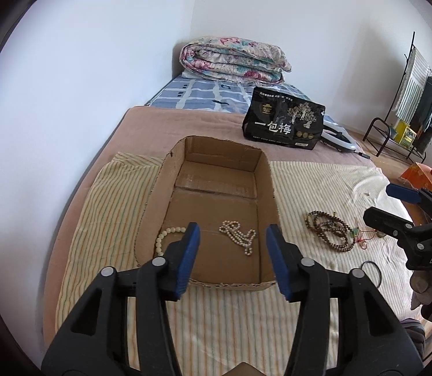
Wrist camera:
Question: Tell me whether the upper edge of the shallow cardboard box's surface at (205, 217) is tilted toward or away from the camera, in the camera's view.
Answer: away

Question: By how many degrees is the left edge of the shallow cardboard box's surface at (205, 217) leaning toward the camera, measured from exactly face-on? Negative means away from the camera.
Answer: 5

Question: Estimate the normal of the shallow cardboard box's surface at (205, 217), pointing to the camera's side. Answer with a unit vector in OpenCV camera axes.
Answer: x=0.12, y=-0.67, z=-0.73

